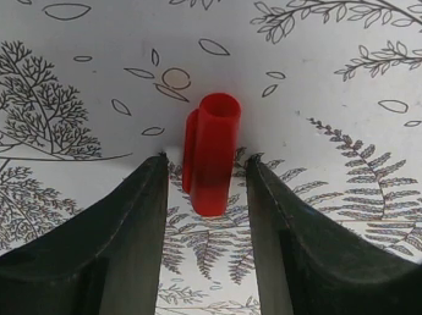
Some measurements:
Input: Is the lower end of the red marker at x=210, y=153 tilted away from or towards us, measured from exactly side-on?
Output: Away
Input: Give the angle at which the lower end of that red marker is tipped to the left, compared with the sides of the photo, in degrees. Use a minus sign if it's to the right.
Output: 5
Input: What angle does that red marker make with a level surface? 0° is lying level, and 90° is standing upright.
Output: 1 degree
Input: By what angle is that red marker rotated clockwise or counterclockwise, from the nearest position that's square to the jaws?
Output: CW by 4 degrees
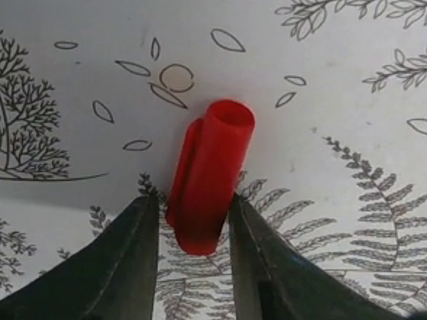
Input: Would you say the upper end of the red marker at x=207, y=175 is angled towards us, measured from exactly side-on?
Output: Yes
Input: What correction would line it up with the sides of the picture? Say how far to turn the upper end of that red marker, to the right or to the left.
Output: Turn it left by 14 degrees
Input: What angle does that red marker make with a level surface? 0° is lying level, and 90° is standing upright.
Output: 1 degree
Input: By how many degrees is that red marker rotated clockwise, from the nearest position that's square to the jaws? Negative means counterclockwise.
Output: 10
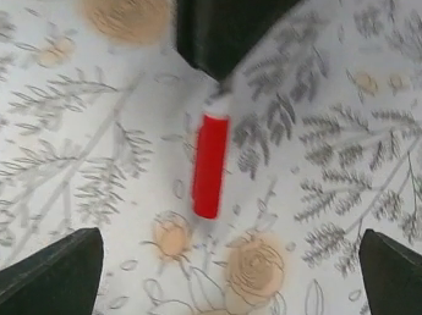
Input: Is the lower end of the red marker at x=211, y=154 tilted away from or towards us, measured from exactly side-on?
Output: Away
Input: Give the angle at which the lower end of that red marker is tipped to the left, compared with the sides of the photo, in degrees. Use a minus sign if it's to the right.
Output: 7
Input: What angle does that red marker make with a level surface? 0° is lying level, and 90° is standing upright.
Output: 42 degrees
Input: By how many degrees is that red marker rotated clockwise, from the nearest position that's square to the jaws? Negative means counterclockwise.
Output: 9
